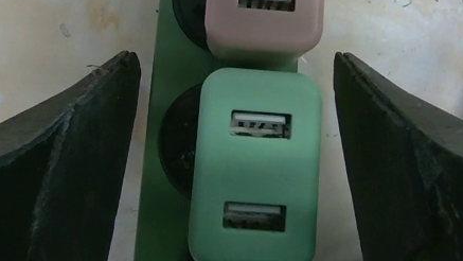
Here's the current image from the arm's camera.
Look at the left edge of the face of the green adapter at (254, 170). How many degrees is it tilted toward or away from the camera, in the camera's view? toward the camera by 3°
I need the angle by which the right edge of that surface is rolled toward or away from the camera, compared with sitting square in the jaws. 0°
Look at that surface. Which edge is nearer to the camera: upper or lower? the upper edge
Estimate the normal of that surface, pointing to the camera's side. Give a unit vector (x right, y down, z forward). [0.00, 0.09, -1.00]
